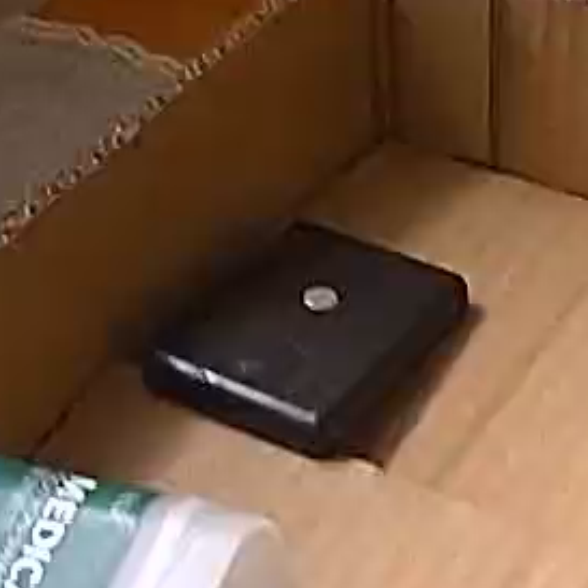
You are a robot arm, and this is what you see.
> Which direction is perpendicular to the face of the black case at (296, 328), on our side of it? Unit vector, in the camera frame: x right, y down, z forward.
[-0.03, -0.79, -0.61]
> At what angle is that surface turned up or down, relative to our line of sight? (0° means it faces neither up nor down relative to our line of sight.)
up by 51°
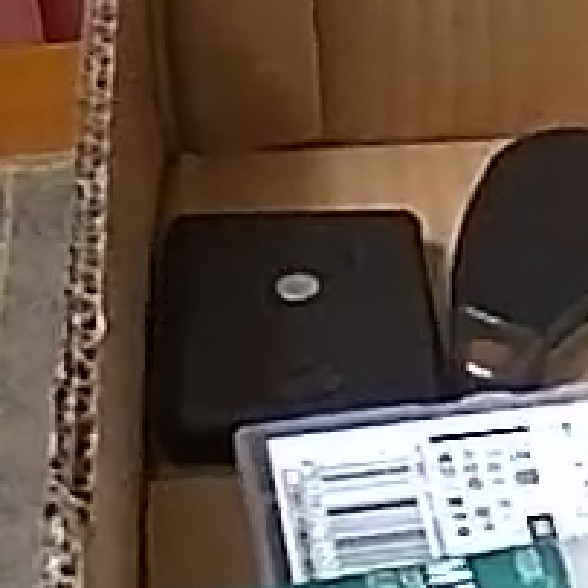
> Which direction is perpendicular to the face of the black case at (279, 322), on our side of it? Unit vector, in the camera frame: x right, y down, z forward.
[-0.04, -0.81, -0.59]
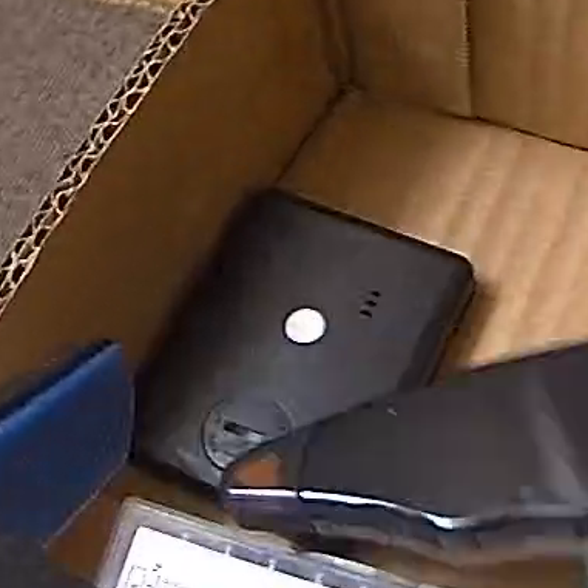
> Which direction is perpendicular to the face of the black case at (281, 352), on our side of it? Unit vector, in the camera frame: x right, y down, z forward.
[-0.15, -0.50, -0.85]
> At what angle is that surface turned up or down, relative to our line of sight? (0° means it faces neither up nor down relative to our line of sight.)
up by 27°
